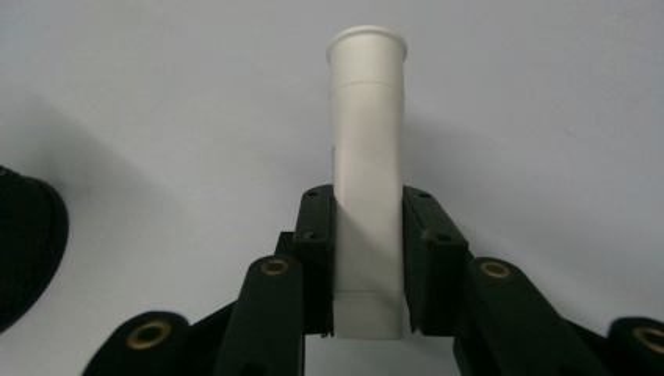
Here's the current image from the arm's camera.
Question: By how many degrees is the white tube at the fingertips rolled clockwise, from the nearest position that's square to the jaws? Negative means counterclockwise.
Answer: 4

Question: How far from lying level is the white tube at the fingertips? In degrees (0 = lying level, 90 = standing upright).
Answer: 14°

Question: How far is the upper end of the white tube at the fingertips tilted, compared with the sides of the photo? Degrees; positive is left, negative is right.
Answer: -3

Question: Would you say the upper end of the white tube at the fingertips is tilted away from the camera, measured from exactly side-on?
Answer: yes

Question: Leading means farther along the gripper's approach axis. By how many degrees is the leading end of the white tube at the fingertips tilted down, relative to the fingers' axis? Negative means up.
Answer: -63

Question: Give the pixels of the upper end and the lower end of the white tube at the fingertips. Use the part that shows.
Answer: x=376, y=25 and x=362, y=339

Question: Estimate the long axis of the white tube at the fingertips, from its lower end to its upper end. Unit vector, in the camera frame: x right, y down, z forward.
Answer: [0.06, -0.99, 0.16]

